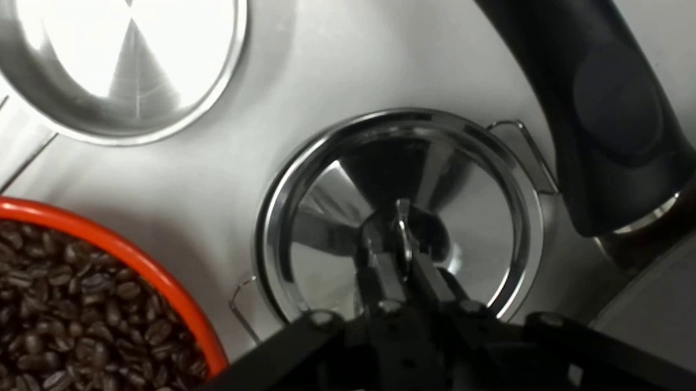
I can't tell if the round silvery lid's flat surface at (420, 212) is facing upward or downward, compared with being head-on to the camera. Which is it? Down.
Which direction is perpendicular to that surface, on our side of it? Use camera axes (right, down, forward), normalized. (0.05, 0.22, -0.97)
